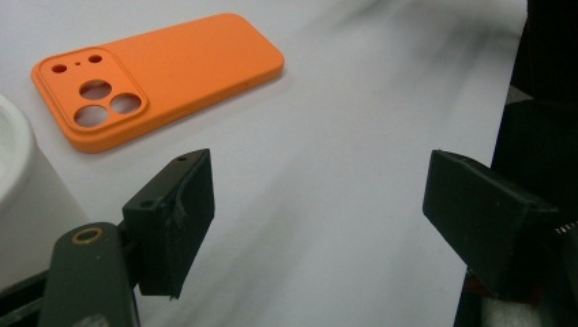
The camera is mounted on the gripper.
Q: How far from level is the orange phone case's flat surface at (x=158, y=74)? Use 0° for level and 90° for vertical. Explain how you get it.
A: Normal (right, down, forward): [0.21, -0.53, -0.82]
Up: [0.19, -0.53, -0.83]
Result: 1 degree
